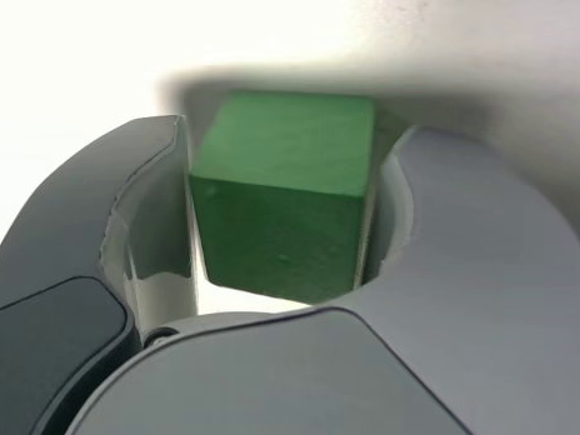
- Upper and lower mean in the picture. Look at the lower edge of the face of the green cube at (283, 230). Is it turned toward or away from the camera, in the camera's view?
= away
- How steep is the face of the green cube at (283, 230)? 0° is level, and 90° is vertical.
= 6°
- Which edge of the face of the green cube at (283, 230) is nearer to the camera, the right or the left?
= right
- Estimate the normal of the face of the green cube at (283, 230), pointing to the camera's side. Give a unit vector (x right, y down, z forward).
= x=-0.18, y=0.62, z=-0.77
